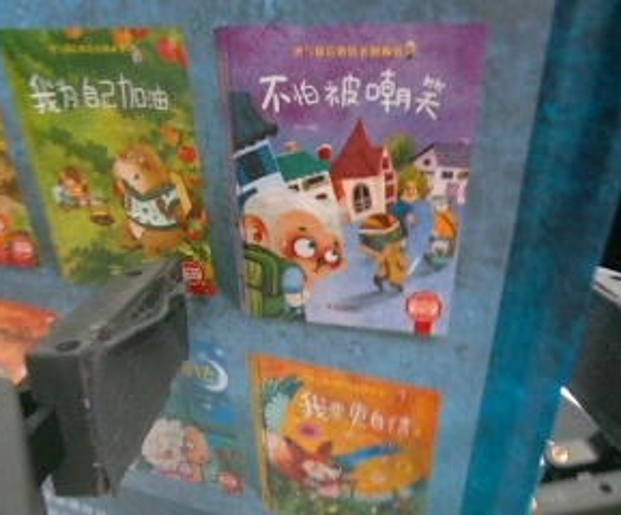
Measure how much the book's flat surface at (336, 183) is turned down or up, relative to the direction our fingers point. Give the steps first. Normal (right, down, forward): (-0.28, 0.39, -0.88)
Fingers: (0.03, -0.30, 0.95)
Result: down by 6 degrees
